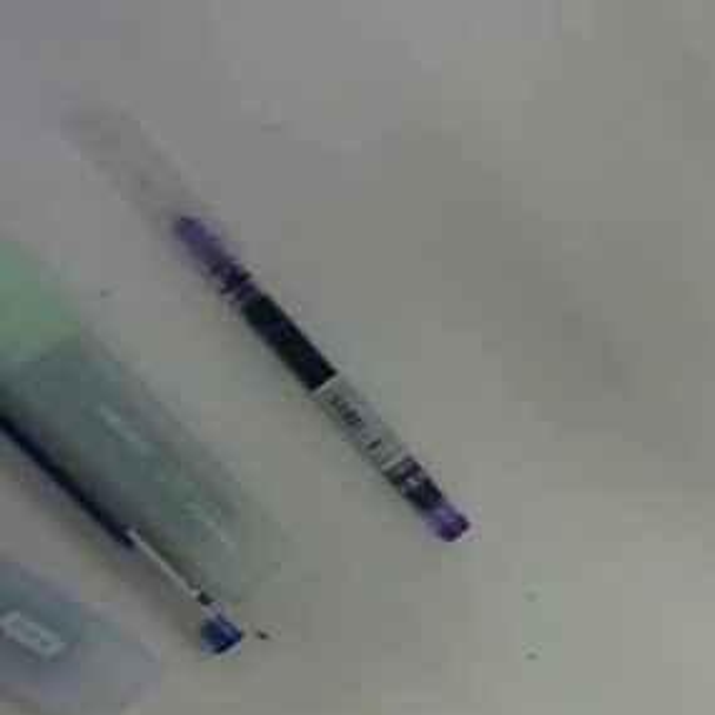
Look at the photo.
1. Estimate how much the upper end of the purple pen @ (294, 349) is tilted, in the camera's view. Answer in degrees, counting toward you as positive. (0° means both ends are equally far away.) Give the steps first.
Ends: upper (84, 112); lower (459, 536)
Axis, lower to upper (right, down, forward): [-0.62, -0.78, 0.09]
Result: -8
